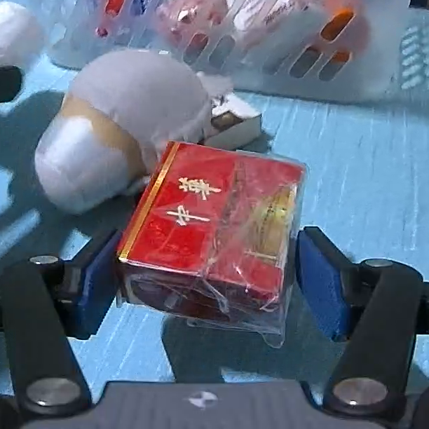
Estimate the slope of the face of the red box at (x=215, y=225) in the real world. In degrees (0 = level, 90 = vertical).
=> 3°
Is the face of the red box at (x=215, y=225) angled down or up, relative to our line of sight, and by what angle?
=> Up by 42°
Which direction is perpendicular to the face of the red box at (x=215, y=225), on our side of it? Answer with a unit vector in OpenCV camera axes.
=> x=0.00, y=-0.68, z=-0.73
